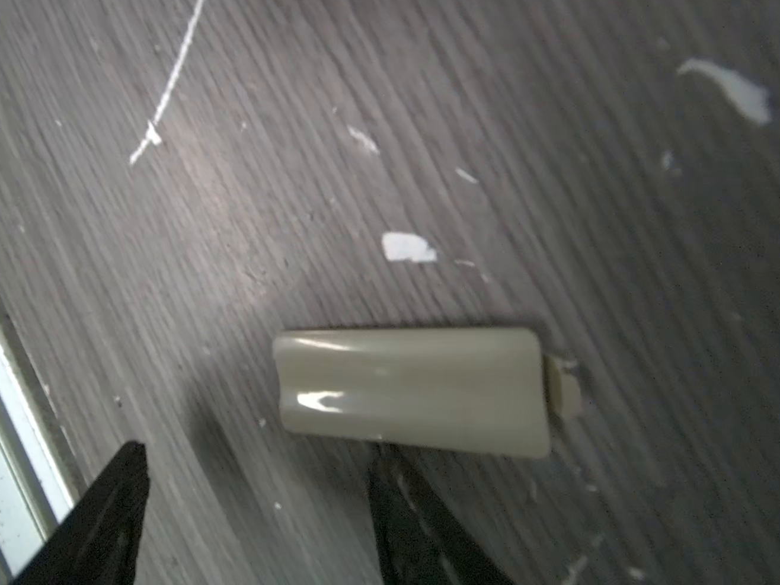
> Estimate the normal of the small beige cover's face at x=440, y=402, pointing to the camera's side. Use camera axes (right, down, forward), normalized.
x=-0.16, y=0.19, z=-0.97
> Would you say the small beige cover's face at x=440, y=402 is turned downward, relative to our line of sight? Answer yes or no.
Yes
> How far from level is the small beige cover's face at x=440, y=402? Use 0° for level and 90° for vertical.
10°
